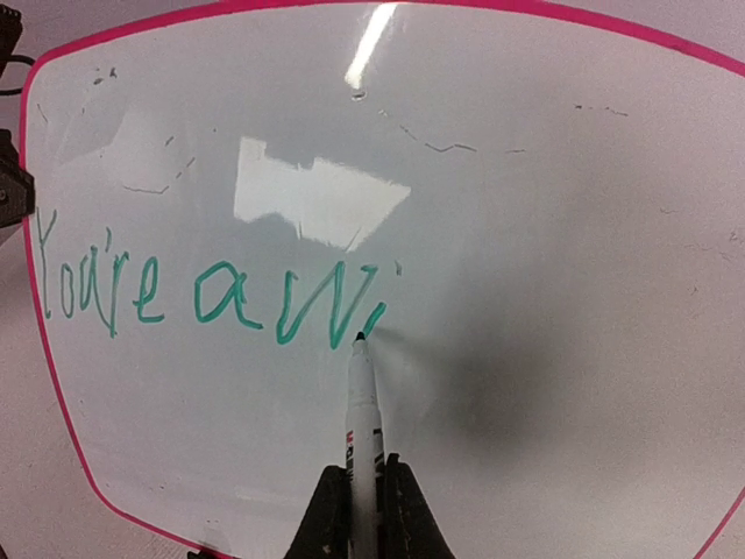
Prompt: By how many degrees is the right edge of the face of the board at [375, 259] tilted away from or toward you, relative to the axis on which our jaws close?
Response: toward me by 10 degrees

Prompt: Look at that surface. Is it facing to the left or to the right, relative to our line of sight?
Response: to the left

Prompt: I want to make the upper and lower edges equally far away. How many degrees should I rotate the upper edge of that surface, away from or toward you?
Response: turn it away from me by 14 degrees

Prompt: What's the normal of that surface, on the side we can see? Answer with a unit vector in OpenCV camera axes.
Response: (-0.16, 0.28, -0.95)

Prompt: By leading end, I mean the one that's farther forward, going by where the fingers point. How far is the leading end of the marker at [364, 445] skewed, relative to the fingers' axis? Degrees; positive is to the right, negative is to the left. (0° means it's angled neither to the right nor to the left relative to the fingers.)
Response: -1

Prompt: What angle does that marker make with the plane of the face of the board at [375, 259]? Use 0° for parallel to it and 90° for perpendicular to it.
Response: 79 degrees

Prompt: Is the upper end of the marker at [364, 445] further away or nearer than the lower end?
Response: further away

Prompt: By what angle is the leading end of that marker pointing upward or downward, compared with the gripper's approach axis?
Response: downward by 8 degrees

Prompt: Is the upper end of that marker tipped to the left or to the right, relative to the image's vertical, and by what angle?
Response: to the left by 2 degrees

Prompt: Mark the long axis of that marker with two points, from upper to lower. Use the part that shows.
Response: [361, 332] and [367, 558]

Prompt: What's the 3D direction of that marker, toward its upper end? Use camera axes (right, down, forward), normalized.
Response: (-0.04, -0.31, 0.95)

